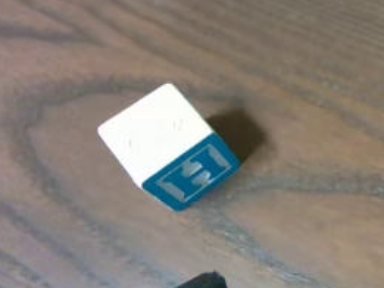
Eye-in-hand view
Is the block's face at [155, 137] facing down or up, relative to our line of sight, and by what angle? 29 deg up.
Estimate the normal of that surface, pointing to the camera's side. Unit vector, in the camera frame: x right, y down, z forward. x=-0.37, y=-0.43, z=-0.83
